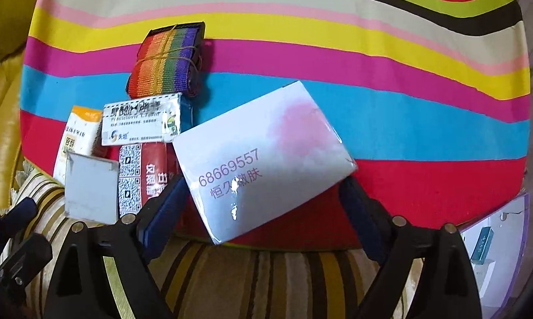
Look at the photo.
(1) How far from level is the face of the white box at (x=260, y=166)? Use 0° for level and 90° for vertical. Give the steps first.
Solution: Normal (right, down, forward): [0.01, -0.25, -0.97]
Up: [0.00, -0.23, -0.97]
Result: 1 deg.
